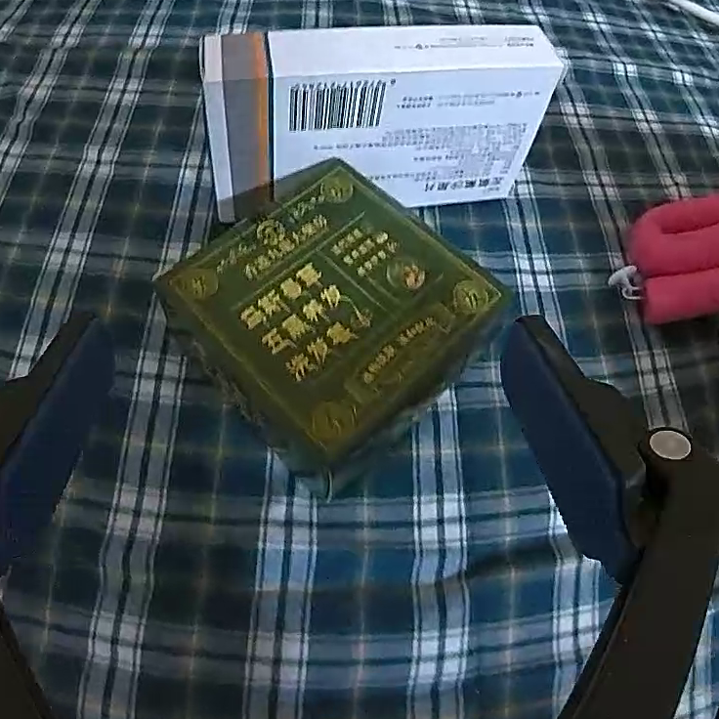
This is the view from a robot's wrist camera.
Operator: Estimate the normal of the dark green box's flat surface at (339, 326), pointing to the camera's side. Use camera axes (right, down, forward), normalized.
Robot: (0.08, -0.42, -0.90)
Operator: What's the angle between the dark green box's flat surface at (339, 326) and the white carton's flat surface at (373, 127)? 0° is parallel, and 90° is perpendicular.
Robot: 88°
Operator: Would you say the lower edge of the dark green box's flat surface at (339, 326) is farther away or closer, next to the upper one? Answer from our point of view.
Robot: closer
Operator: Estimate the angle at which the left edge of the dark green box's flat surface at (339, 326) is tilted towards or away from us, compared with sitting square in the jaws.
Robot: 0°
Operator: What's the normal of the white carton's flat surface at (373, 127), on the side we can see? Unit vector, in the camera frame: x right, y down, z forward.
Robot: (0.17, 0.91, -0.38)
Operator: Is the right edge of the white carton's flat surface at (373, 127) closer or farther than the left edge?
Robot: farther
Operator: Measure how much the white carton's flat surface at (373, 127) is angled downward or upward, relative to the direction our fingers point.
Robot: down by 32°
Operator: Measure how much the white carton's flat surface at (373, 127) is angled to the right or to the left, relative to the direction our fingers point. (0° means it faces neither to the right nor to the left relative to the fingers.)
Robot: right by 8°
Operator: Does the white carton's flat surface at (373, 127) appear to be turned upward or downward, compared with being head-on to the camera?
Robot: down
